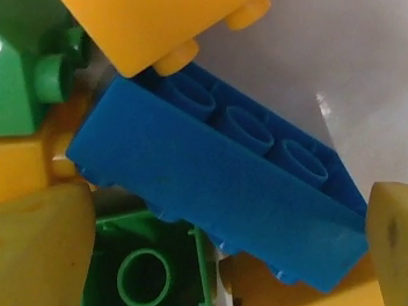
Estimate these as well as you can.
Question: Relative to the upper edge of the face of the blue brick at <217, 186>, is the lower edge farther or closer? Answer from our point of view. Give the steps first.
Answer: Normal (right, down, forward): (0.07, 0.46, -0.88)
Result: Farther.

